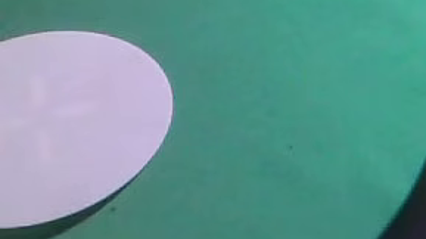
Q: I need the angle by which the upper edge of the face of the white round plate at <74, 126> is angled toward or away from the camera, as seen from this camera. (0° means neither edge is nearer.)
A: 39 degrees away.
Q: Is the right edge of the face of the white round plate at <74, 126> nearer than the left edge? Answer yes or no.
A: Yes.
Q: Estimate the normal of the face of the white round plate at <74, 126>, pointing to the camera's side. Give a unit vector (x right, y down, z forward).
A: [-0.15, -0.60, -0.78]
